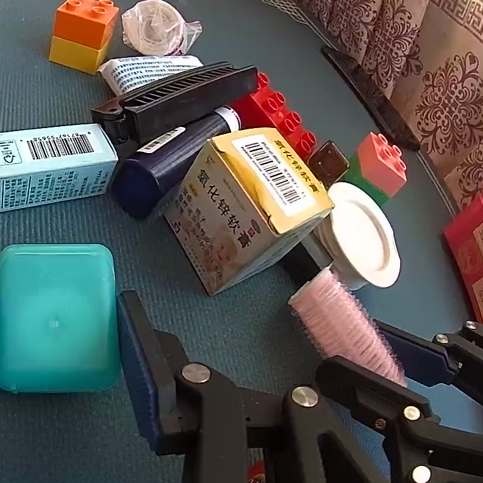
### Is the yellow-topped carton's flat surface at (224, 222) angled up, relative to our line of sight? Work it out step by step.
Normal (right, down, forward): x=-0.65, y=0.29, z=-0.70
Result: No.

